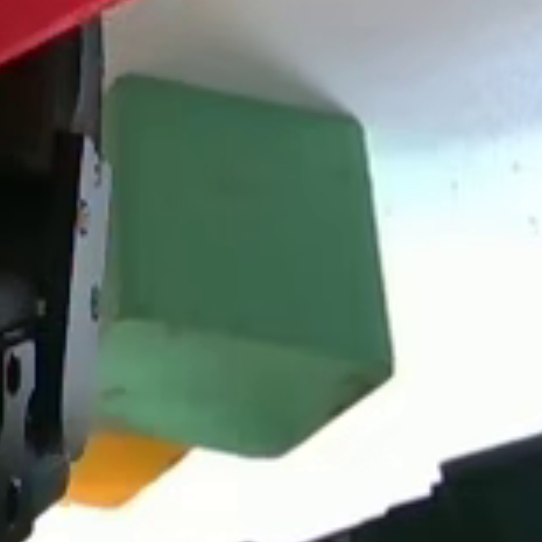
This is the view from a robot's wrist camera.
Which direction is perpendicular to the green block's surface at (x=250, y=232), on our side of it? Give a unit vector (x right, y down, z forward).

[0.46, -0.40, -0.79]

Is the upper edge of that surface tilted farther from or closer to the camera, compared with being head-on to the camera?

farther

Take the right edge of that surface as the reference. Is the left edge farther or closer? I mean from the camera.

closer

